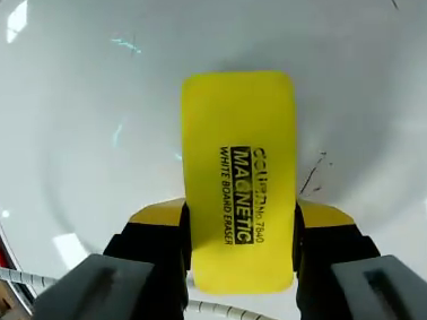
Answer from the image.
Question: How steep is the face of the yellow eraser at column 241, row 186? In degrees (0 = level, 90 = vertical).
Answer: 7°

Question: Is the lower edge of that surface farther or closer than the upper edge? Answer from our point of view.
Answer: farther

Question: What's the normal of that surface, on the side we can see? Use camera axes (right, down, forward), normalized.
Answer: [-0.11, 0.07, -0.99]

